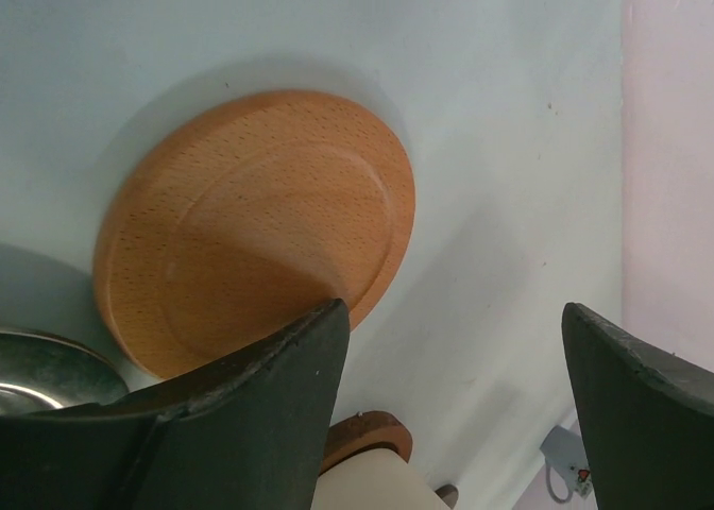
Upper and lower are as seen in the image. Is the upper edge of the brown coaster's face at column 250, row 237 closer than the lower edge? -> yes
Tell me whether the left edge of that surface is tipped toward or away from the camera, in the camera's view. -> toward
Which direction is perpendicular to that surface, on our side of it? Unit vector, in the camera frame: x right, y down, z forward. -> [0.59, 0.49, -0.64]
